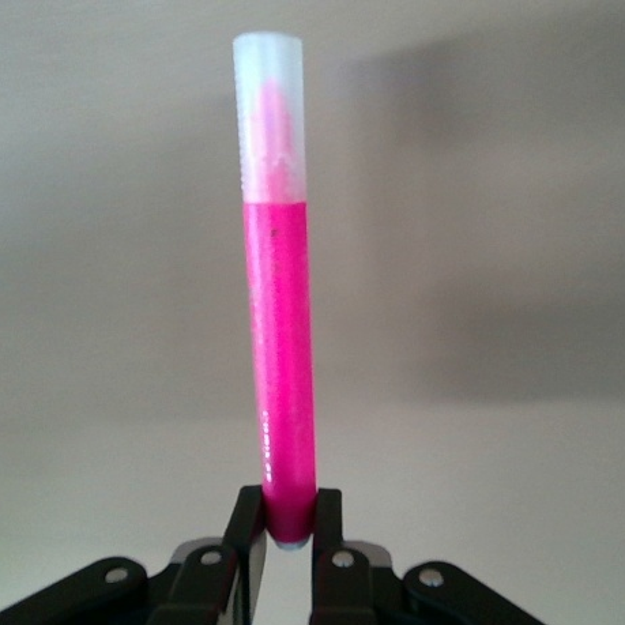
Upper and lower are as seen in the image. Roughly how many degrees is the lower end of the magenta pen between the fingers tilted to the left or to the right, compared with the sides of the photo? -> to the right by 2 degrees
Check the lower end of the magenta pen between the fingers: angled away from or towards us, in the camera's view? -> away from us
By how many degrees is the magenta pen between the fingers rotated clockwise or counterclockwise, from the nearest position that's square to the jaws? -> 0 degrees
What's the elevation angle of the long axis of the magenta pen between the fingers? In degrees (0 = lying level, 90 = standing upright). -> 17 degrees
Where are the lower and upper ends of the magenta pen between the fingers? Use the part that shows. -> (289, 547) and (267, 33)
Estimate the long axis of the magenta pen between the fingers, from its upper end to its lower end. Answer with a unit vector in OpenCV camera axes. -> [0.03, 0.97, 0.22]
